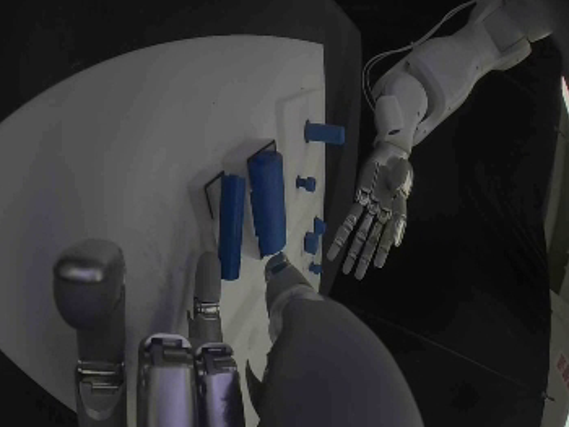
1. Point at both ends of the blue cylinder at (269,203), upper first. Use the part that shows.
(264,151) and (273,254)
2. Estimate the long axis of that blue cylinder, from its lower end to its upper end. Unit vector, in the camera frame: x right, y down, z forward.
[-0.05, -0.90, -0.43]
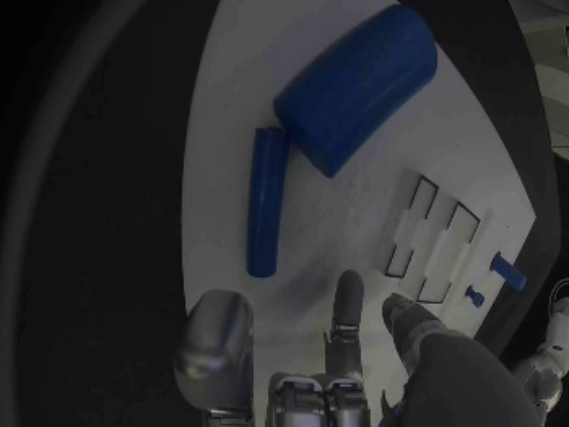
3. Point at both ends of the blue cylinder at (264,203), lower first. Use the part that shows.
(261,276) and (273,128)
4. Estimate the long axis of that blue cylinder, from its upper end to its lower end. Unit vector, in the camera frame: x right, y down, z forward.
[-0.11, 0.97, 0.24]
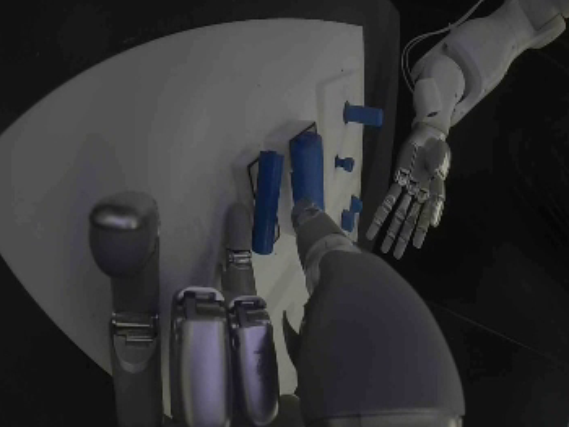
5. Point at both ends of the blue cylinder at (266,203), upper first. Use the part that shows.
(272,151) and (261,254)
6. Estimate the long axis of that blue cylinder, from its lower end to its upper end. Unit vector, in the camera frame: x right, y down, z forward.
[0.16, -0.94, -0.29]
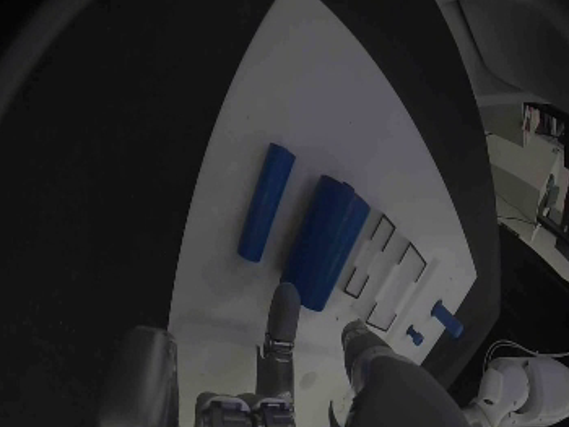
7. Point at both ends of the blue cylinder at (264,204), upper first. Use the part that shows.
(282,147) and (248,259)
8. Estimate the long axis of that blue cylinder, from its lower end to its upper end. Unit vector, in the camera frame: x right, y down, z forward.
[0.37, -0.92, -0.11]
